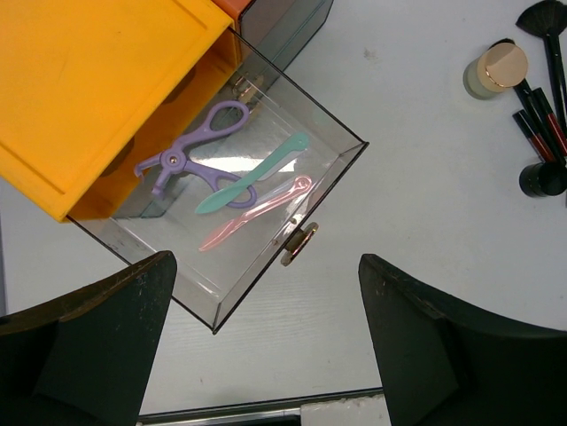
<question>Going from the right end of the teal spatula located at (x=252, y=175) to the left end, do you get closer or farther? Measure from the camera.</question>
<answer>closer</answer>
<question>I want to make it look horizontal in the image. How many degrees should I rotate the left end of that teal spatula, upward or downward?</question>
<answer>turn it upward by 37°</answer>
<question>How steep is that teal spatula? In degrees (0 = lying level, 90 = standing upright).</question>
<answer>5°</answer>
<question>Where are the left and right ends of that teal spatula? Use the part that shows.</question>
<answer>(x=199, y=216) and (x=306, y=134)</answer>
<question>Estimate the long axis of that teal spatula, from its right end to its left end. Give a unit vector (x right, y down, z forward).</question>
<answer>(-0.78, 0.61, -0.15)</answer>
